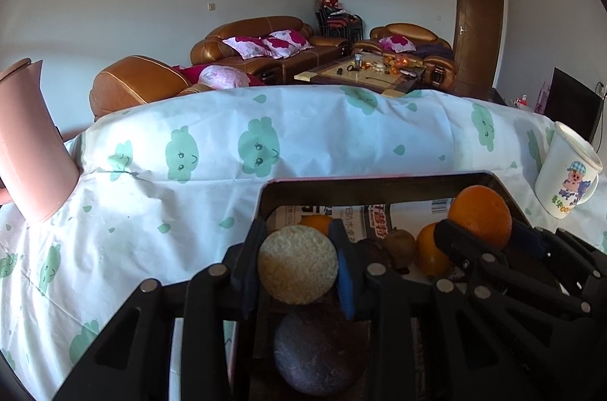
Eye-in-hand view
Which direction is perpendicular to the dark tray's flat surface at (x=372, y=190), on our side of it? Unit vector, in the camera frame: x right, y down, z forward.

[0.02, 0.79, -0.61]

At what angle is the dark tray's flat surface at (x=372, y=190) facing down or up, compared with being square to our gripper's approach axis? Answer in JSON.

{"direction": "down", "degrees": 29}

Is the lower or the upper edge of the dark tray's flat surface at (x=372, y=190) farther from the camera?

The lower edge

